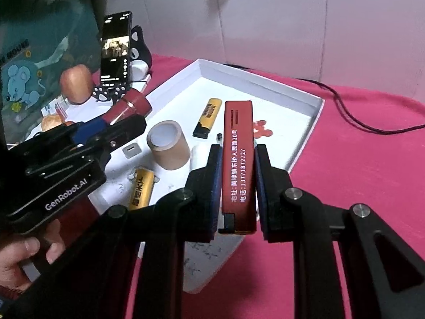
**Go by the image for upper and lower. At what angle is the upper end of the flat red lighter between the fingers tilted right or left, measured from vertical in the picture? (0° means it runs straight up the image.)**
Right by 1 degree.

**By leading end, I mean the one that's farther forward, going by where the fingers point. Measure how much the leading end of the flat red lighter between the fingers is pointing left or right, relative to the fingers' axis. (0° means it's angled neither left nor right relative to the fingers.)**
Right by 1 degree.

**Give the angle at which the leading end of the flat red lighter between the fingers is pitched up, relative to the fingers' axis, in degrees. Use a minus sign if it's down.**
35

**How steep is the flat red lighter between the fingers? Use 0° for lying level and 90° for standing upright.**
10 degrees.

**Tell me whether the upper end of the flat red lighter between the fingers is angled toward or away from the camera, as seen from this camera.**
Away.

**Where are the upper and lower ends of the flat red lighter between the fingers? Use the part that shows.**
(238, 100) and (237, 234)

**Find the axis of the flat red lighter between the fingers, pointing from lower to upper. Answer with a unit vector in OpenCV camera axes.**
x=0.07, y=-0.92, z=0.39

